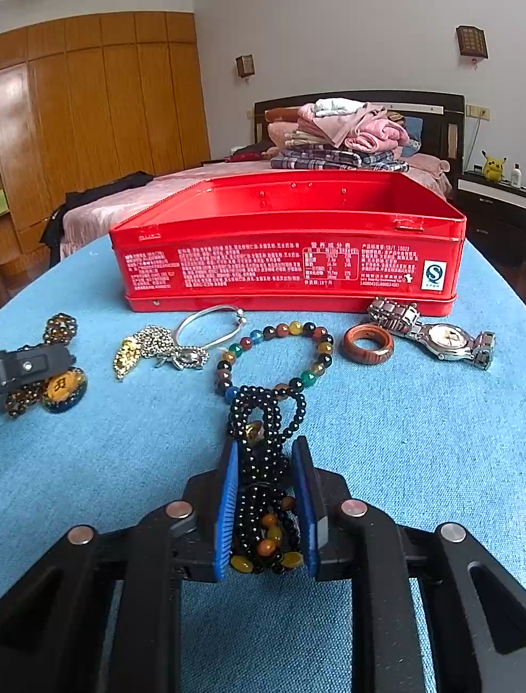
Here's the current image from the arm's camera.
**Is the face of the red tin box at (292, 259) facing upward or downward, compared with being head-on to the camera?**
down

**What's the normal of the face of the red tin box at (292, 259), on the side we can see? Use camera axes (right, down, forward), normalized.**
[-0.18, 0.59, -0.78]

